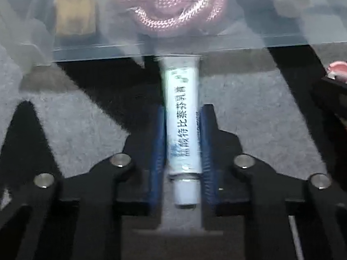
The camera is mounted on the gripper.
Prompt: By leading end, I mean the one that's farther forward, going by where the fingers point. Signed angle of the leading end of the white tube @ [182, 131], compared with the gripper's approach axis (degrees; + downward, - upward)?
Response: -42

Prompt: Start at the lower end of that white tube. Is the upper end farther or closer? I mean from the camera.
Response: Farther

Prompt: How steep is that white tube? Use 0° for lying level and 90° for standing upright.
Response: 4°

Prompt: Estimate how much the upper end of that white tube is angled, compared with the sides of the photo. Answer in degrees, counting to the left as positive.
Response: 4

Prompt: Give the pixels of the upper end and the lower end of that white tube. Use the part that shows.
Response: [177, 56] and [188, 206]

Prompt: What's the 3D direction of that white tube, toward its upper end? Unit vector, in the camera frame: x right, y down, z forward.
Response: (-0.06, -0.97, 0.25)

